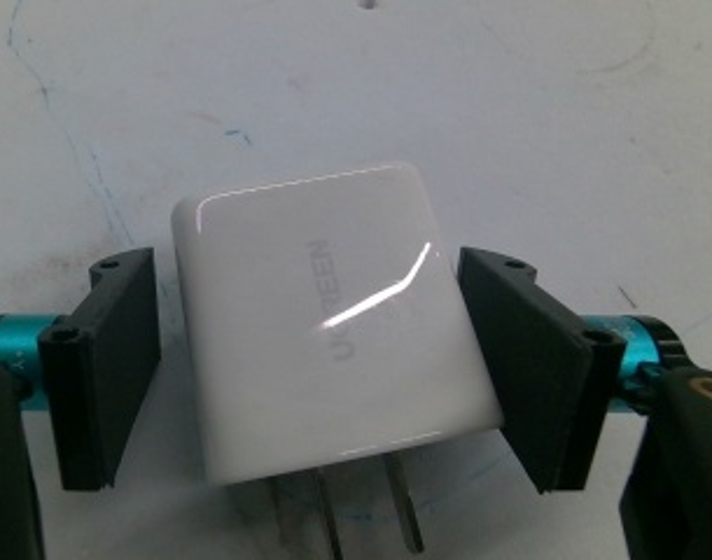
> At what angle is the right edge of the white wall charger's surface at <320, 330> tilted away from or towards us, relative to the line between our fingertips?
0°
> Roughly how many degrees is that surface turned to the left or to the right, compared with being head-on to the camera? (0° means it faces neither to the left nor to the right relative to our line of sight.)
Right by 7°
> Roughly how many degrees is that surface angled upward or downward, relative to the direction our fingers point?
Up by 37°
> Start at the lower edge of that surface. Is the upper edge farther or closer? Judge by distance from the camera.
Farther
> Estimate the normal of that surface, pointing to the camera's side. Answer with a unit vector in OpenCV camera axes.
[0.17, -0.33, -0.93]
